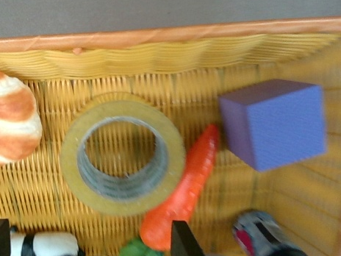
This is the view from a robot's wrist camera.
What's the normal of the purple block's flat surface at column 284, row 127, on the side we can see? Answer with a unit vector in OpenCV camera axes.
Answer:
(0.19, 0.20, -0.96)
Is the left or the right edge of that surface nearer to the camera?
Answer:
left
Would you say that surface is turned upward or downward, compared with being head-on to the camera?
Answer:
down
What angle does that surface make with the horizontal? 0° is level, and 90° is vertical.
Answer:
2°
